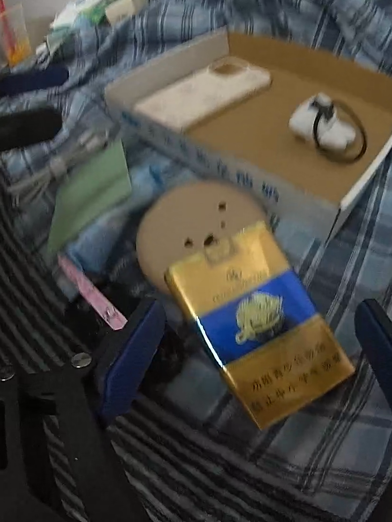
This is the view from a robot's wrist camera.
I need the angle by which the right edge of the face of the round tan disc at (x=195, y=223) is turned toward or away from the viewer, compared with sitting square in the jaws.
1 degree toward

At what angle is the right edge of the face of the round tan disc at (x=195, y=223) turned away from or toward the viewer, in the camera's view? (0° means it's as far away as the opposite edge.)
13 degrees toward

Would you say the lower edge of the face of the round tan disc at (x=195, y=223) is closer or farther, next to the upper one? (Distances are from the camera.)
Closer

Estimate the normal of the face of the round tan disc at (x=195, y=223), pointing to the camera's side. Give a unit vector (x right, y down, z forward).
[-0.18, -0.45, -0.87]

